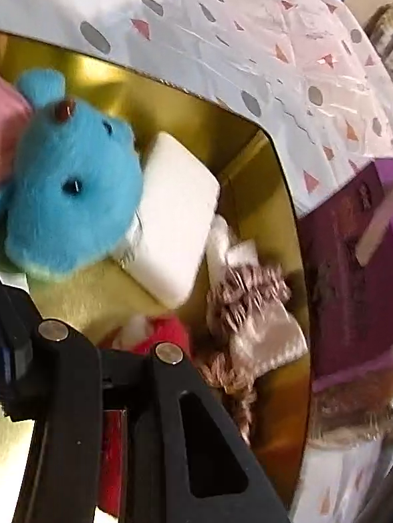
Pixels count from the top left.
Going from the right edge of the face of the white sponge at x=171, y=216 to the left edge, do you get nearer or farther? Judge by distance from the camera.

nearer

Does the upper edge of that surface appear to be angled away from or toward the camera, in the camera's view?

away from the camera

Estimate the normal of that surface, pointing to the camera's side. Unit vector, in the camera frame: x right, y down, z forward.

(0.74, -0.32, -0.59)

